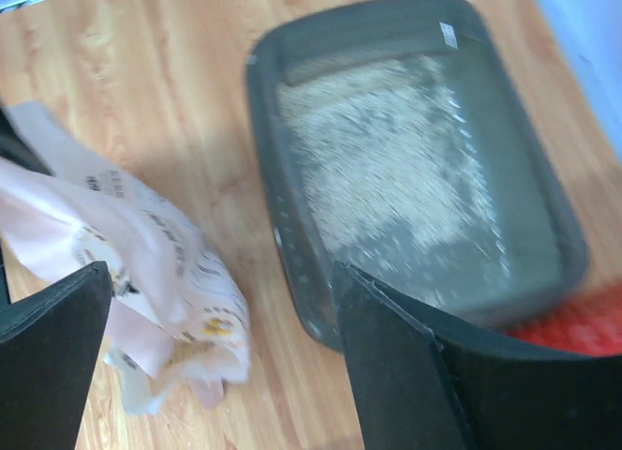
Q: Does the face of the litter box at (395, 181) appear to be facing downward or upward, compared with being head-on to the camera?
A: up
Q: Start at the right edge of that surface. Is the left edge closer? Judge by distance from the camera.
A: yes
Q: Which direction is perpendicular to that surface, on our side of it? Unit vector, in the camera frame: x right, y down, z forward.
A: (0.13, -0.18, -0.98)
